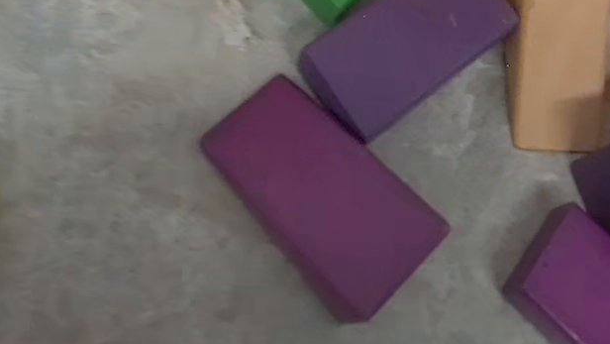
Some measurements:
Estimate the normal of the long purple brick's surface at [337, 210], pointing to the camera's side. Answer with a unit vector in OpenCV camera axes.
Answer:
(-0.19, -0.35, -0.92)
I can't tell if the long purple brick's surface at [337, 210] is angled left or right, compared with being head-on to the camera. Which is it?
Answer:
Left.
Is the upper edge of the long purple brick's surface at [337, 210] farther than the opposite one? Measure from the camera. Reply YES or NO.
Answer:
YES
